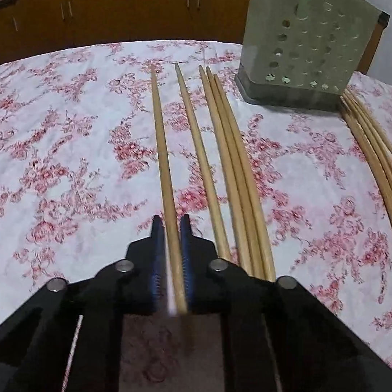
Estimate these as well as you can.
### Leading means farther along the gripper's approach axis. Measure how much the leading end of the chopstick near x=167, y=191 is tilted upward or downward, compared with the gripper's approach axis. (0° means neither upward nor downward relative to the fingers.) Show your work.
Ends: upper x=153, y=67; lower x=182, y=314
Axis, lower to upper (right, down, forward): (-0.17, -0.85, 0.49)
Fingers: (-0.11, -0.39, 0.91)
Result: Up by 36°

